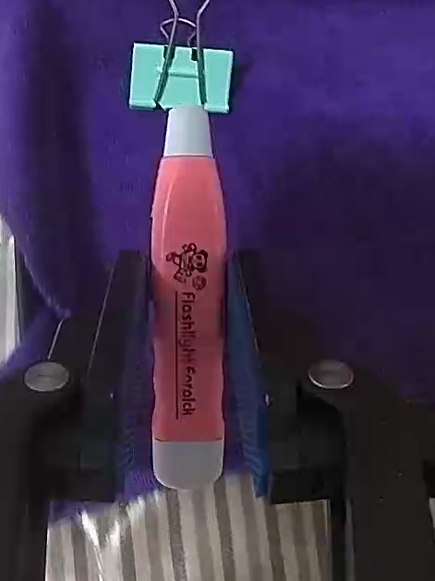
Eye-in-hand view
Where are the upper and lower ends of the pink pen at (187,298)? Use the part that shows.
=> (185,105) and (190,489)
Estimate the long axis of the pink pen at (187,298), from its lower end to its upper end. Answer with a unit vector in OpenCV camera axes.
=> (-0.02, -1.00, 0.06)
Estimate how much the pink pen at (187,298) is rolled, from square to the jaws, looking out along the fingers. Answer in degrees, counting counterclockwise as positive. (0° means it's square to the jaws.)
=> 1
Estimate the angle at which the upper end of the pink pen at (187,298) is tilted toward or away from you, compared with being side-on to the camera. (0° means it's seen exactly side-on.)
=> 3 deg away from me
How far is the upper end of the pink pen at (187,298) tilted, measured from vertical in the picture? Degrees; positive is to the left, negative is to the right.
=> 1
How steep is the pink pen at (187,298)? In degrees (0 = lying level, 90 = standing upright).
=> 14 deg
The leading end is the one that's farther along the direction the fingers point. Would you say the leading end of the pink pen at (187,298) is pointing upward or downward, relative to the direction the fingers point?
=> upward
